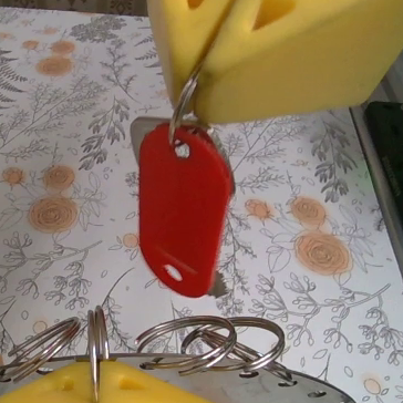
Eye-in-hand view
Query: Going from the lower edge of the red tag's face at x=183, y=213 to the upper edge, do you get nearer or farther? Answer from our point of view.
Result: Nearer
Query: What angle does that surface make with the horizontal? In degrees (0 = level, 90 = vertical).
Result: 88°
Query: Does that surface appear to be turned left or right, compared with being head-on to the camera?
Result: Left
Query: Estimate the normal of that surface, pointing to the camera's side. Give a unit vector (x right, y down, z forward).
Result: [-0.50, 0.53, -0.69]
